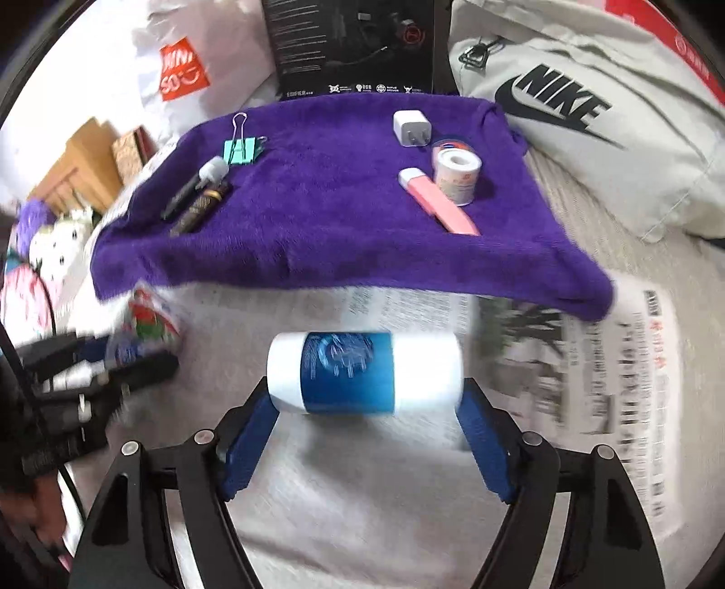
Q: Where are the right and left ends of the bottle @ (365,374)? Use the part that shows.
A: (462,370) and (267,373)
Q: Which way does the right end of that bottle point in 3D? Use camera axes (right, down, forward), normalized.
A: x=1.00, y=0.00, z=0.03
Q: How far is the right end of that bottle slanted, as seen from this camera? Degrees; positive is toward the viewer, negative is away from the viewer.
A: -2
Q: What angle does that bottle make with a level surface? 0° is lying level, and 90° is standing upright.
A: 6 degrees
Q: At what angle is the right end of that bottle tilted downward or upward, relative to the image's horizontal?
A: 1 degree up
